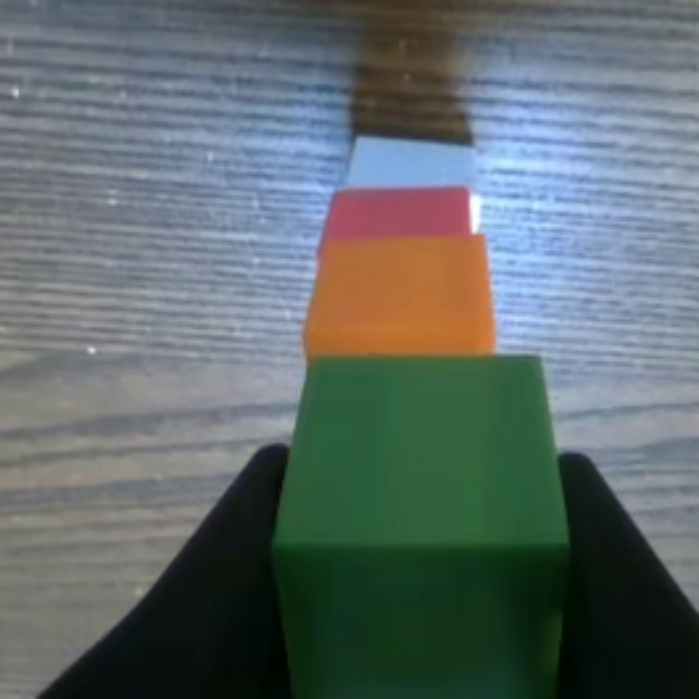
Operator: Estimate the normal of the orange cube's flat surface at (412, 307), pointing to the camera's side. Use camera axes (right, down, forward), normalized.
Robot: x=-0.13, y=-0.68, z=-0.72
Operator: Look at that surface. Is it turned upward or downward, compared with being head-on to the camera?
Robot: Upward.
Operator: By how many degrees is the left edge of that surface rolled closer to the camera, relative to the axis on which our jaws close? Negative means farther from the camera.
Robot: -5
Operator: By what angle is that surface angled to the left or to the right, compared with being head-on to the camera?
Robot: 7° to the left.
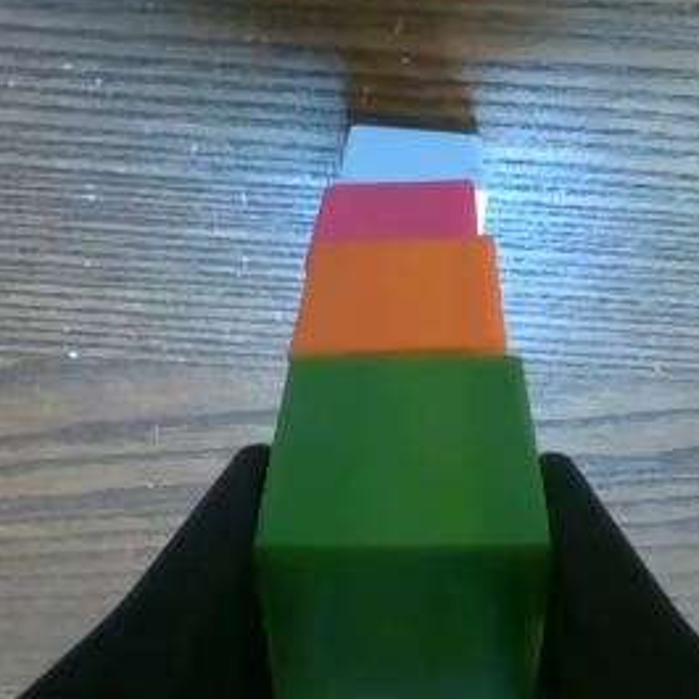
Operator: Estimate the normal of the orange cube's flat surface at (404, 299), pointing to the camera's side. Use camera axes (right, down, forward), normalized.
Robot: x=-0.12, y=-0.79, z=-0.60
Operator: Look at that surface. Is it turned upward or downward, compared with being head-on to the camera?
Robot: Upward.
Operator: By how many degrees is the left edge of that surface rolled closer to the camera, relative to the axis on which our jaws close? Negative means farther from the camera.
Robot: -5
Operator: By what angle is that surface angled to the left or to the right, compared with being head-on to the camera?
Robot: 8° to the left.
